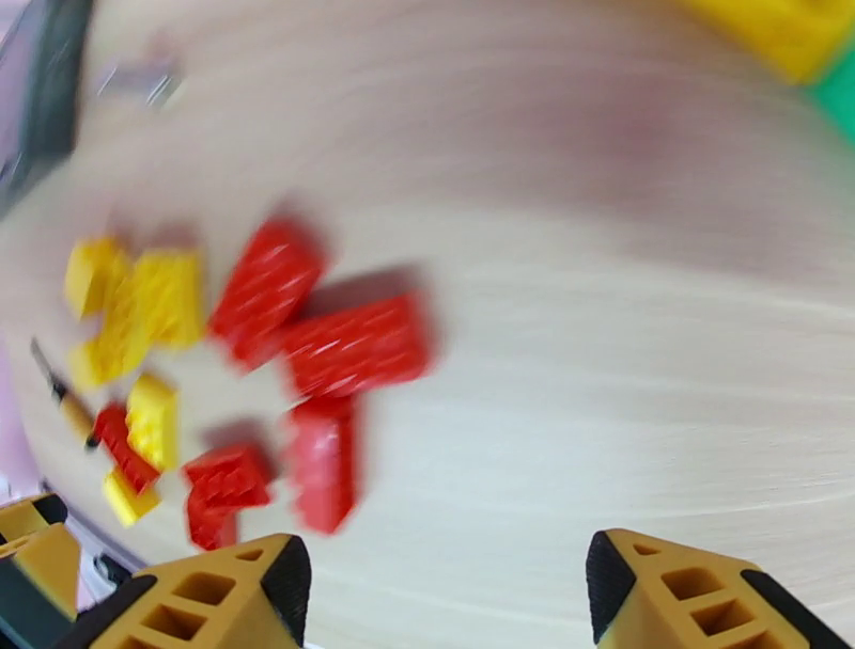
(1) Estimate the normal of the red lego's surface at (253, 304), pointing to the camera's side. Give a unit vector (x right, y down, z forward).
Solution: [-0.30, 0.21, -0.93]
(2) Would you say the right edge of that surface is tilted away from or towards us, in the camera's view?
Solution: Towards us.
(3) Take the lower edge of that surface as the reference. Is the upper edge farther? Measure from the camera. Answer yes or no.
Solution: No.
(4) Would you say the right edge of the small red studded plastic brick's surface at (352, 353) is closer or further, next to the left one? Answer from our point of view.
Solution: Closer.
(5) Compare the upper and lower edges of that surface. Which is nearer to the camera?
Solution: The upper edge.
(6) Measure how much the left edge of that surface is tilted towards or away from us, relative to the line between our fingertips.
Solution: Away from us by 17 degrees.
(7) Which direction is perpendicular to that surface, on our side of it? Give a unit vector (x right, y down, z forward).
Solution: [-0.32, 0.16, -0.93]
